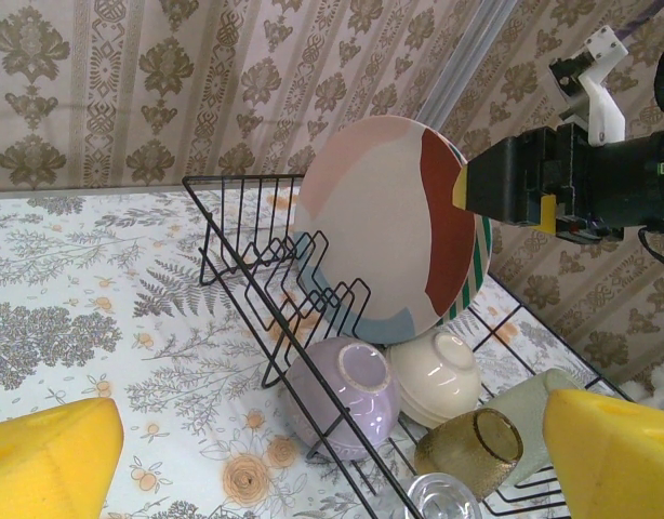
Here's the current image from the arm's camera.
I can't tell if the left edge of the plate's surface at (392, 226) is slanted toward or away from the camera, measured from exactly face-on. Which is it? away from the camera
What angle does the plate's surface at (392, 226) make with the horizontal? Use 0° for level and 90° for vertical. 83 degrees
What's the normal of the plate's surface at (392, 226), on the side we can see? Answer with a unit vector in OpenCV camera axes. (-0.68, 0.04, -0.74)
